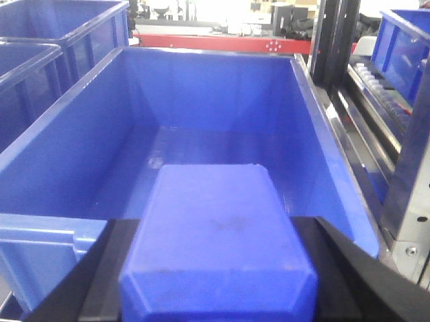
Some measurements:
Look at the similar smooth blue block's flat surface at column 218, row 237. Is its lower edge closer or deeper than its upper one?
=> Closer
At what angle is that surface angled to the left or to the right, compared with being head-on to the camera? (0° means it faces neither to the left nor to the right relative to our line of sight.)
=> 1 degree right
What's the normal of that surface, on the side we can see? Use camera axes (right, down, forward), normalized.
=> [0.00, -0.91, -0.42]
